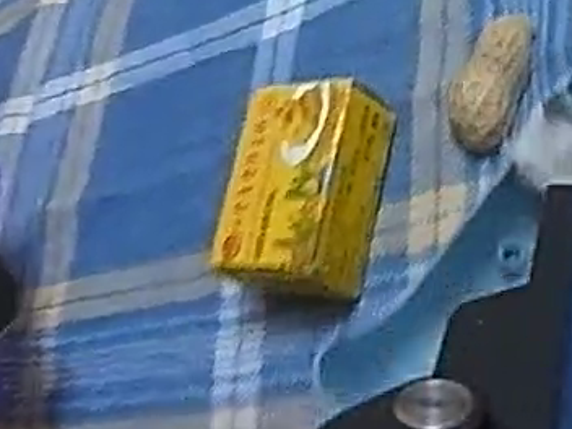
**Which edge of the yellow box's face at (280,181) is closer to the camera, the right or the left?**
The right edge.

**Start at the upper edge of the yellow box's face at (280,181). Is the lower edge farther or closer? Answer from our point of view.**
Closer.

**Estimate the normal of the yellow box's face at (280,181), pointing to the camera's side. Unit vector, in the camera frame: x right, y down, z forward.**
[-0.61, -0.40, -0.68]

